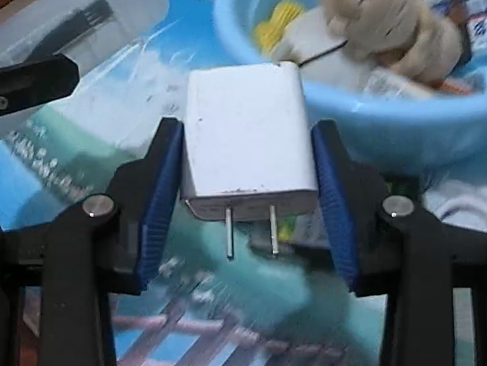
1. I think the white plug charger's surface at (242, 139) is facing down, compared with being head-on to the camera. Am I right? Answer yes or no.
no
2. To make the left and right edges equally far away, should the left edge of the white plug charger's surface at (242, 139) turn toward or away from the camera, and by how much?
turn it 4° toward the camera
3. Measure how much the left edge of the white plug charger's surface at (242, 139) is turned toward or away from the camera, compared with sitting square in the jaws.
3° away
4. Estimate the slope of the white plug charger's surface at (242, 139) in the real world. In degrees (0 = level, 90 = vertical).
12°
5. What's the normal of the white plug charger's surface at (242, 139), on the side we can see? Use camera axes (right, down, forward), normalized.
(-0.05, -0.42, -0.90)
